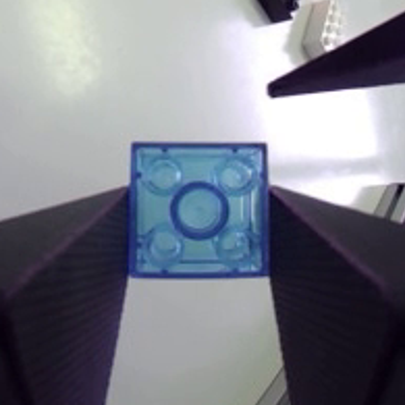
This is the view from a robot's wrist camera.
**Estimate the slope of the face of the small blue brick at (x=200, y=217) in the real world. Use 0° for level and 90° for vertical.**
49°

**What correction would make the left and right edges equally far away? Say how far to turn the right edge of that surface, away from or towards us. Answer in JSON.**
{"turn": "towards", "degrees": 2}

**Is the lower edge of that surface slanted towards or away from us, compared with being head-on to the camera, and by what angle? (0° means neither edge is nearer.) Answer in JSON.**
{"direction": "away", "degrees": 2}

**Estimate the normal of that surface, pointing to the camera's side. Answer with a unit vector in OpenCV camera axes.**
[0.04, 0.00, -1.00]

